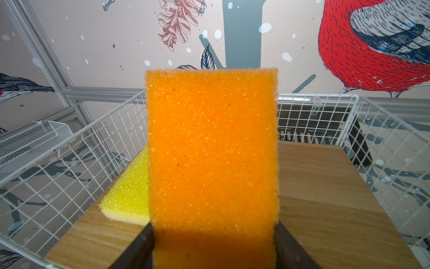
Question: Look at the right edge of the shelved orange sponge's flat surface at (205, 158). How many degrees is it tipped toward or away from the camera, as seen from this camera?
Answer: 3 degrees toward

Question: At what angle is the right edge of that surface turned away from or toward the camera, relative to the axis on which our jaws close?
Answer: 0 degrees

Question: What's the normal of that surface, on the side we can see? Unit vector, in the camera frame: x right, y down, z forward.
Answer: (0.01, 0.04, -1.00)

